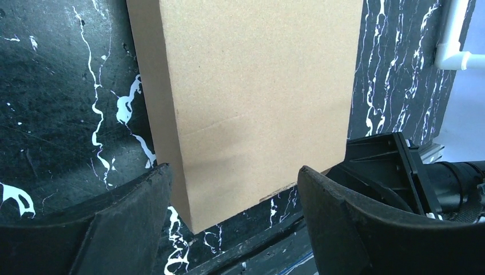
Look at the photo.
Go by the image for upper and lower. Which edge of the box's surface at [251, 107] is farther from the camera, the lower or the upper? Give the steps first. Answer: Normal (right, down, forward): [0.58, 0.28, -0.76]
Result: Lower
